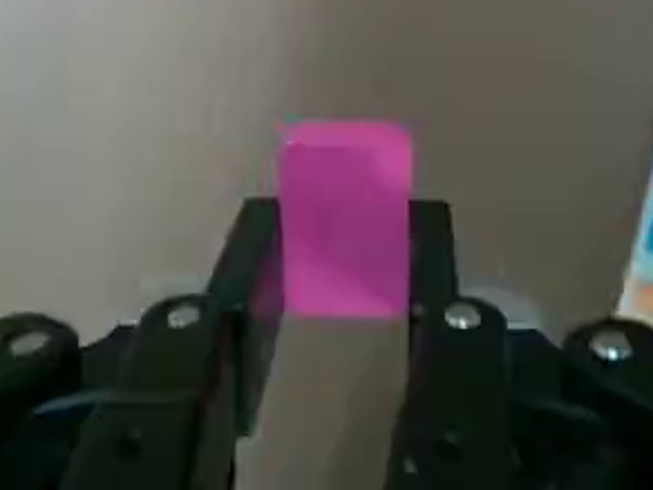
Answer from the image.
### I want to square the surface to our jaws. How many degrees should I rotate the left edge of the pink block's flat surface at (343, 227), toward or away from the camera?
Turn it 3 deg away from the camera.

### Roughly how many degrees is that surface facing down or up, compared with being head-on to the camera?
22 deg down.

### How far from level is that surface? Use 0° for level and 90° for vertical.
4 deg.

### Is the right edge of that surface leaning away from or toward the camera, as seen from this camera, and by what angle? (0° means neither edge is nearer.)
1 deg toward.

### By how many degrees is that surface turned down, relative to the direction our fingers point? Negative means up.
-2

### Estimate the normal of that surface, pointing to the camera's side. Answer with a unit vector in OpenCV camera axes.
x=-0.04, y=0.38, z=-0.92

